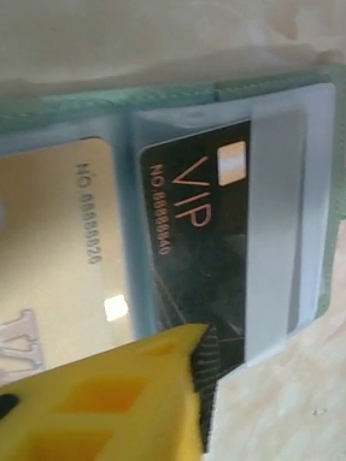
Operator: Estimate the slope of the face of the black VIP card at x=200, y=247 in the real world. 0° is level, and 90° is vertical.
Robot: 1 degree
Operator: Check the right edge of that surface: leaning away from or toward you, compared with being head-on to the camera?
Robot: away
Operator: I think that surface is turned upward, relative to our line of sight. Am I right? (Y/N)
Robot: N
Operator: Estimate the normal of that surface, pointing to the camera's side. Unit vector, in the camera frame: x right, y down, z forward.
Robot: (0.53, 0.38, -0.76)
